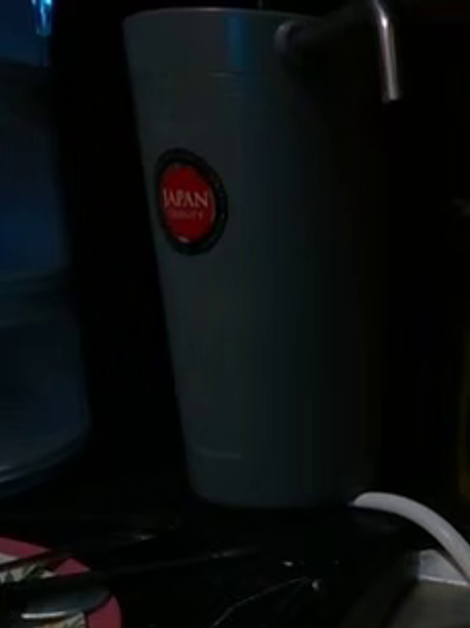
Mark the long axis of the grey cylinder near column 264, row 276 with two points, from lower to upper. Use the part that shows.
column 286, row 509 and column 239, row 9
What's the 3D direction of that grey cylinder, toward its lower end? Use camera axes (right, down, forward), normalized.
x=0.08, y=0.98, z=0.18
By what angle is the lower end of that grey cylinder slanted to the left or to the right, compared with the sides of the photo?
5 degrees right
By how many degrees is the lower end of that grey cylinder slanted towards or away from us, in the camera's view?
8 degrees away
